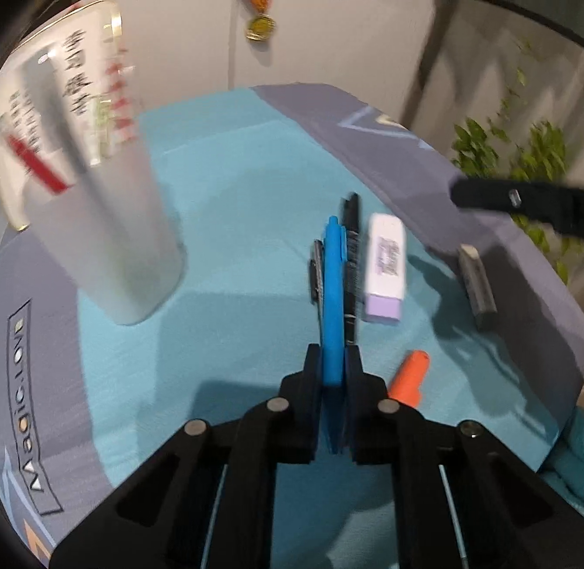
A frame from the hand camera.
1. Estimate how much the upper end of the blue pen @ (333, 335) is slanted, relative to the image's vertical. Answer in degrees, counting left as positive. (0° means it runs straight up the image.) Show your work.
Ends: upper (335, 216); lower (332, 453)
Result: -1
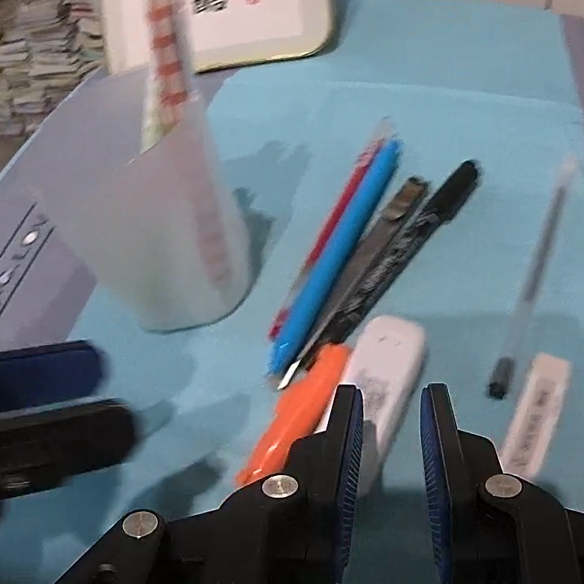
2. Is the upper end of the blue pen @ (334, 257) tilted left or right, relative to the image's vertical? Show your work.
Ends: upper (399, 140); lower (271, 375)
Result: Right
